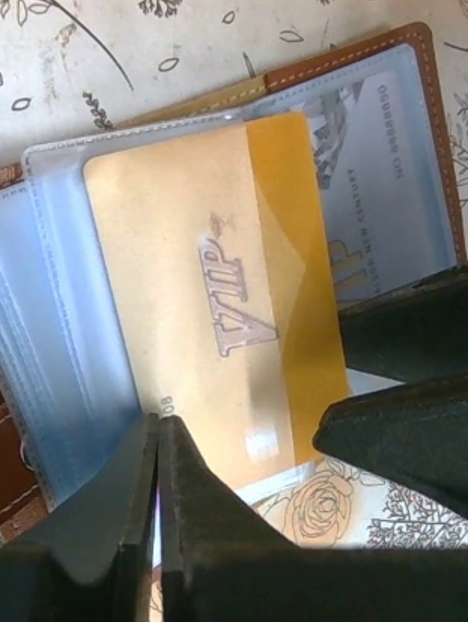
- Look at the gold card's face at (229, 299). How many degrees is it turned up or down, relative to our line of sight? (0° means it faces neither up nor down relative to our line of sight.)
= 7 degrees down
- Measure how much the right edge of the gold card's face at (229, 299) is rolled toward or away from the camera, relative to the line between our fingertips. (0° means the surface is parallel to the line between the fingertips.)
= 24 degrees away from the camera
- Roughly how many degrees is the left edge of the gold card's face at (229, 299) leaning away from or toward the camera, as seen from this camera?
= 29 degrees toward the camera
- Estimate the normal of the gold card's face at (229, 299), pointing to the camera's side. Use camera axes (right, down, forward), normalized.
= (0.49, 0.13, -0.86)
